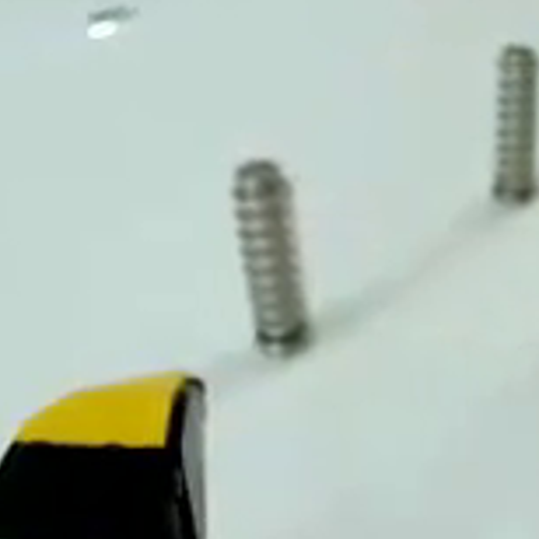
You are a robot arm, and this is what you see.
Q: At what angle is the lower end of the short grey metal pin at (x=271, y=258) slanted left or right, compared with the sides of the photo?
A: 8 deg right
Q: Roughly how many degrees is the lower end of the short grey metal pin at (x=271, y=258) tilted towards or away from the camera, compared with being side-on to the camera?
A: 38 deg away from the camera
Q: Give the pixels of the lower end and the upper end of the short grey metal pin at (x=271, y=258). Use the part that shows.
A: (x=286, y=354) and (x=258, y=161)
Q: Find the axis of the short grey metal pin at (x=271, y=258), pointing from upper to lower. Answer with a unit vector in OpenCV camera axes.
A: [0.10, 0.78, 0.61]
